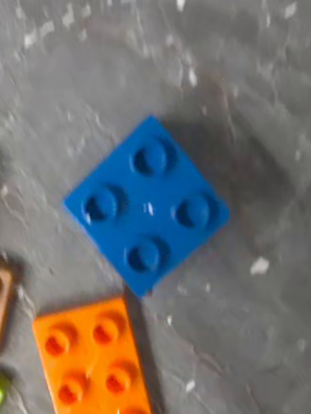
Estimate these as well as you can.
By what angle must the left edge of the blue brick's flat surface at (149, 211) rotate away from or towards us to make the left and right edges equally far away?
Turn it 2 degrees towards us

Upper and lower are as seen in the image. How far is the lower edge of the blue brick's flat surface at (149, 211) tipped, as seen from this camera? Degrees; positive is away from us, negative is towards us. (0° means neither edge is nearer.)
4

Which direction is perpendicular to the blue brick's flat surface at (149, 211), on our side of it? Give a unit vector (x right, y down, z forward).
x=-0.03, y=0.06, z=-1.00

